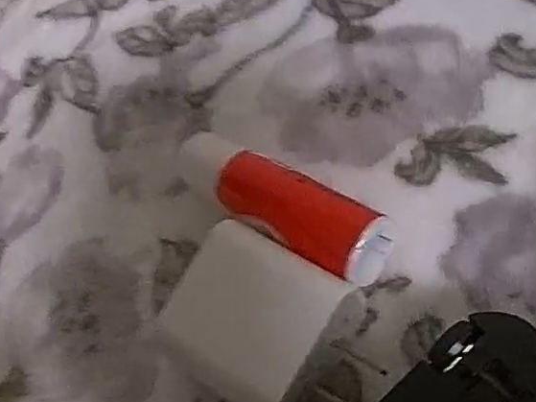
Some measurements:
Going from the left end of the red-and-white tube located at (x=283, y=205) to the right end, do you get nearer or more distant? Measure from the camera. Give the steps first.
Ends: right (x=387, y=262); left (x=179, y=147)
Axis, left to right (right, down, forward): (0.68, 0.38, -0.62)
Result: Nearer.

